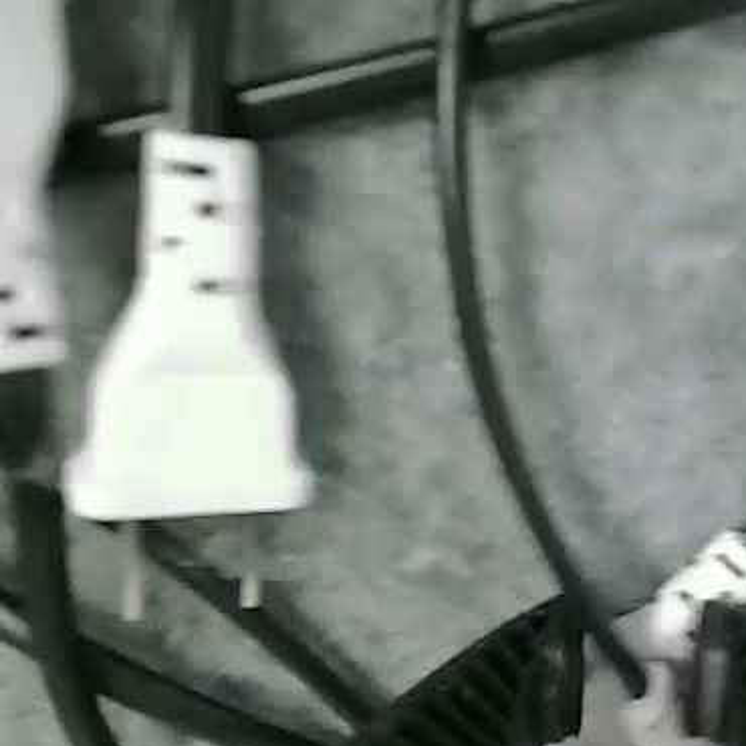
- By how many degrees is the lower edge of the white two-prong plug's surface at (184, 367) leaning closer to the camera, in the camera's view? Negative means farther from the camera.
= -15
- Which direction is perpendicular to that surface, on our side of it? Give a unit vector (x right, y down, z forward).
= [0.00, 0.25, -0.97]
